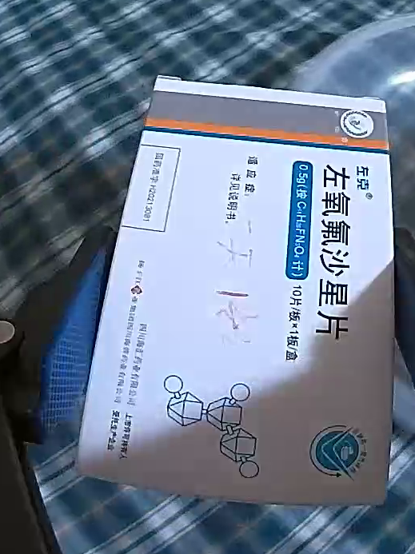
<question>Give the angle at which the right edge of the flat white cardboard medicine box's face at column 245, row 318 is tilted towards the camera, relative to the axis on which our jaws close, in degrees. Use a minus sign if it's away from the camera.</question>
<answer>-1</answer>
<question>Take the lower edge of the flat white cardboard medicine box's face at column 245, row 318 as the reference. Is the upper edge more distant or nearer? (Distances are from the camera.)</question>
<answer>more distant</answer>
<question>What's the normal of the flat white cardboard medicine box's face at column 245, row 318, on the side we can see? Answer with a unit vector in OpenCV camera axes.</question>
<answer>x=-0.05, y=-0.25, z=-0.97</answer>
